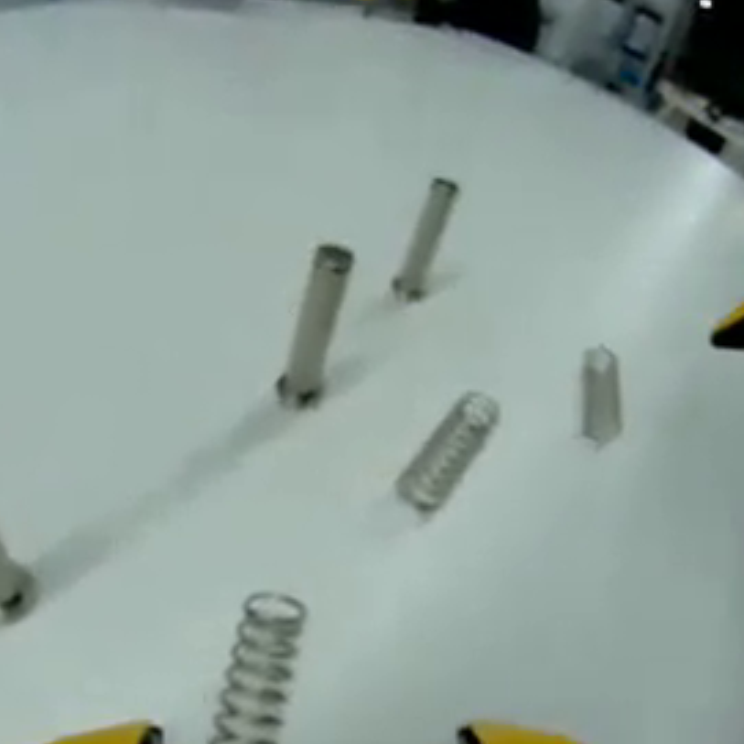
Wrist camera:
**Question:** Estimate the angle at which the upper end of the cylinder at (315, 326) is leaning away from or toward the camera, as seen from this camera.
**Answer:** toward by 38°

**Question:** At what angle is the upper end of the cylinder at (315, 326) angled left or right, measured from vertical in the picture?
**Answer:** right by 14°

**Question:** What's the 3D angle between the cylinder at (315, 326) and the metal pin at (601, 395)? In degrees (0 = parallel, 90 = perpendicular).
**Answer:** 84°

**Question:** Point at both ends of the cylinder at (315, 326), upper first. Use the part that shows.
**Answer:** (335, 245) and (296, 407)

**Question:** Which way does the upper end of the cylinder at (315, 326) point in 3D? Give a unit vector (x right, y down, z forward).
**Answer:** x=0.26, y=-0.72, z=-0.64

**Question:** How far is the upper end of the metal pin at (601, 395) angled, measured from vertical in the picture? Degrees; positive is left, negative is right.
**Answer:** 1

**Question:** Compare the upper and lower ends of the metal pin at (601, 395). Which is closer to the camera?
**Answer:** lower

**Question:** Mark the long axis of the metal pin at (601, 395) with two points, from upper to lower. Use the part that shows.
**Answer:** (599, 347) and (601, 443)

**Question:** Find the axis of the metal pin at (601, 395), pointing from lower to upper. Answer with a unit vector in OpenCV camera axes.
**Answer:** x=0.26, y=-0.67, z=0.70

